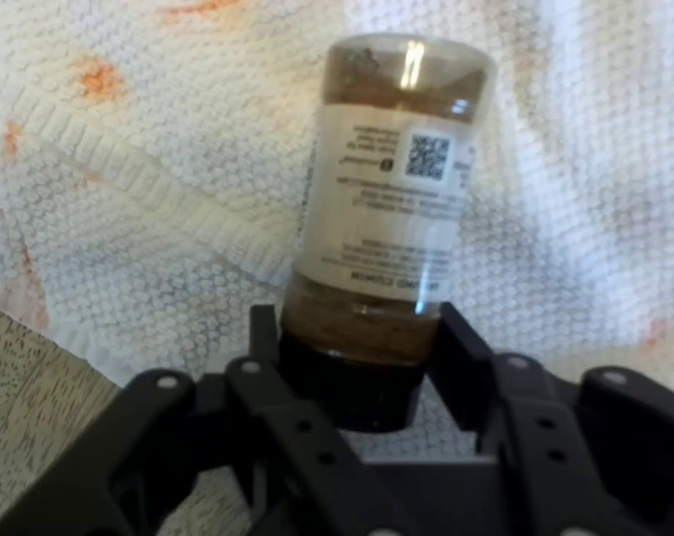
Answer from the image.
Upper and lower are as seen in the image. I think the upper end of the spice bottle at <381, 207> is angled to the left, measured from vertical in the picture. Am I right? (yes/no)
No
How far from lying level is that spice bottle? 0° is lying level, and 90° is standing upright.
2 degrees
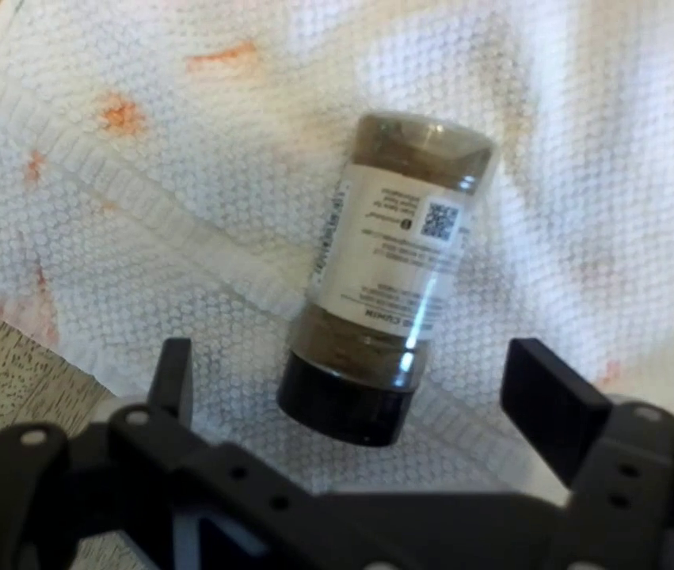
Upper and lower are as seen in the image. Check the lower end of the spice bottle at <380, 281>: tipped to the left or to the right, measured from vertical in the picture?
To the left
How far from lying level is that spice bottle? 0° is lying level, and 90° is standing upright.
0 degrees
